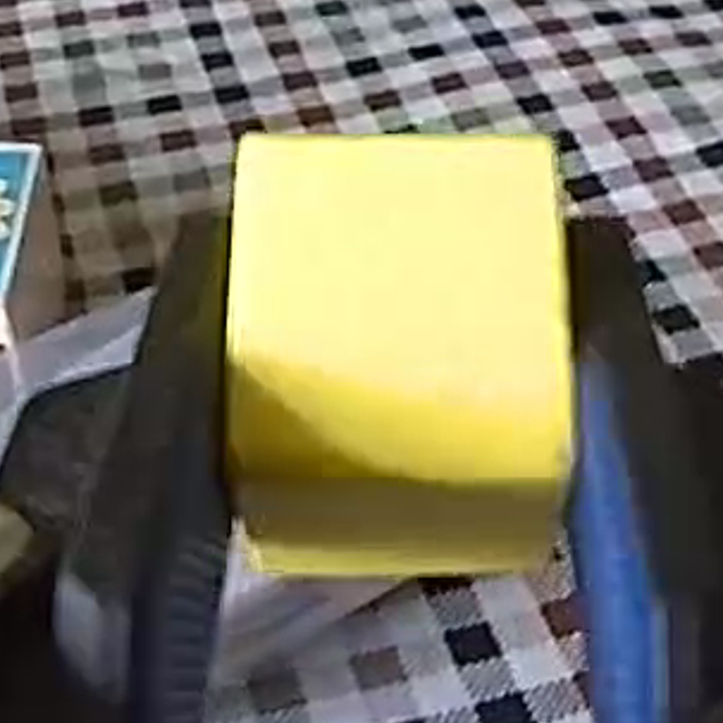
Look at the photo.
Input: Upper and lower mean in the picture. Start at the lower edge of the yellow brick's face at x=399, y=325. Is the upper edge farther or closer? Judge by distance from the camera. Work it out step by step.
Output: Normal (right, down, forward): x=-0.06, y=-0.29, z=-0.95
Result: farther
